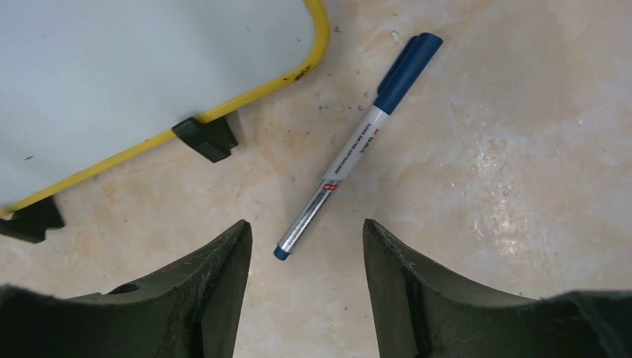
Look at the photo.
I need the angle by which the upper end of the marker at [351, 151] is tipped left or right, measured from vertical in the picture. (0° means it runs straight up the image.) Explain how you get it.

Ends: upper [432, 33]; lower [278, 258]
Result: right by 34°

